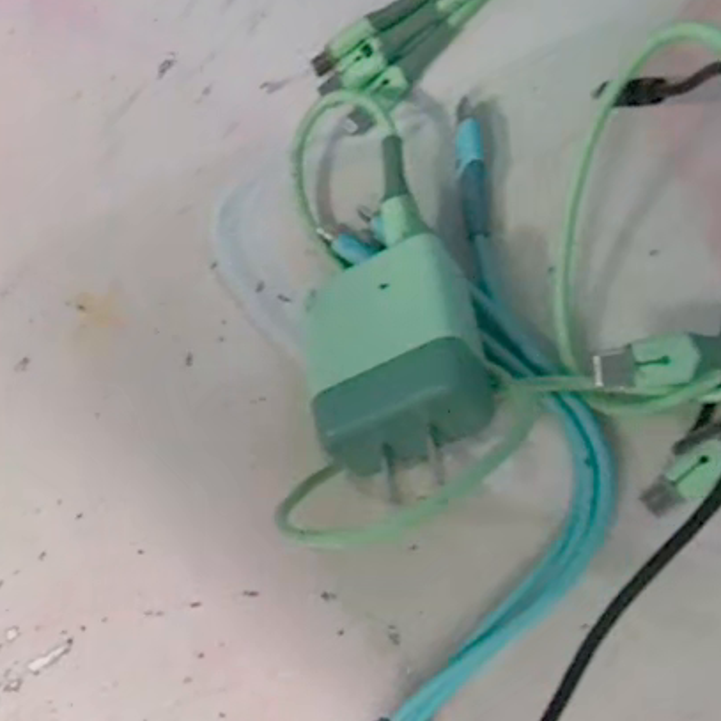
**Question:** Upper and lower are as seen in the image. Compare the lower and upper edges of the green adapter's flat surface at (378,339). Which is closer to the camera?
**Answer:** the lower edge

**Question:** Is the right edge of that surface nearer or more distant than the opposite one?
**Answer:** nearer

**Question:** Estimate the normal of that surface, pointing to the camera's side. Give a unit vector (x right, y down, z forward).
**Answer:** [-0.45, -0.42, -0.79]

